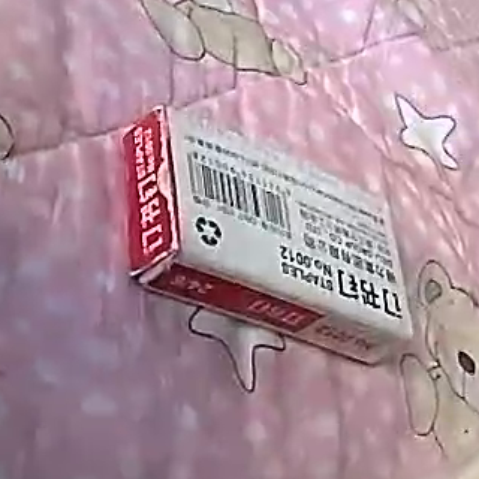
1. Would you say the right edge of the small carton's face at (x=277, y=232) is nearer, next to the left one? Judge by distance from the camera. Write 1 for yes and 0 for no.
0
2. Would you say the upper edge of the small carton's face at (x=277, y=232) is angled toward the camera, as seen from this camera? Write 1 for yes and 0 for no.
0
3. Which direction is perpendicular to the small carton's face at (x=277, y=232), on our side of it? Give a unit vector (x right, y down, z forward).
[0.63, -0.42, -0.65]
